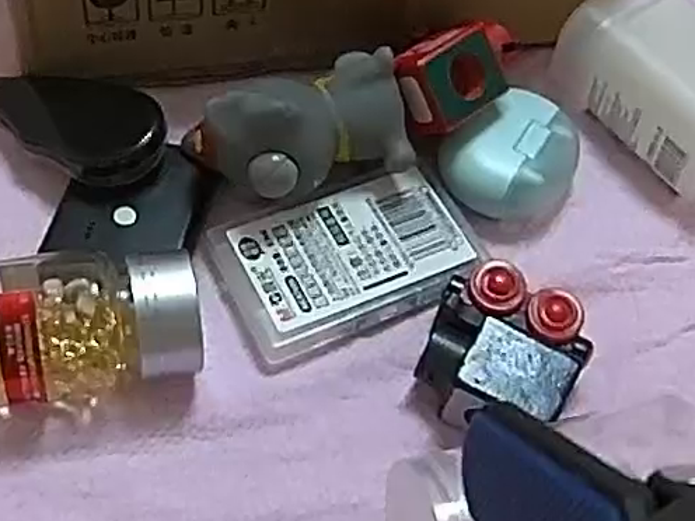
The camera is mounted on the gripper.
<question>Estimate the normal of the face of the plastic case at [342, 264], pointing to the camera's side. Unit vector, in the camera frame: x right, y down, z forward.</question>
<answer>[0.10, -0.57, -0.81]</answer>
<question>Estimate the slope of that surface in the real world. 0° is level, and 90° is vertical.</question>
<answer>1°</answer>
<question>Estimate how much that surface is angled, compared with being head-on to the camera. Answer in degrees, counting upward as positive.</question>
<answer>35</answer>
